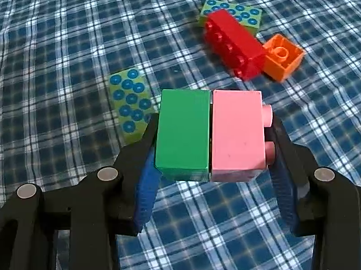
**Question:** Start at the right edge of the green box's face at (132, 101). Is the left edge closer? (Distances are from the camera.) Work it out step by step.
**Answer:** Normal (right, down, forward): (-0.08, -0.41, -0.91)
Result: no

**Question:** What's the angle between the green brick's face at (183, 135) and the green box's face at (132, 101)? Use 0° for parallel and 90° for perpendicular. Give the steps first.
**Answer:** Normal (right, down, forward): (-0.11, -0.32, -0.94)
Other normal: (-0.08, -0.41, -0.91)
Result: 6°

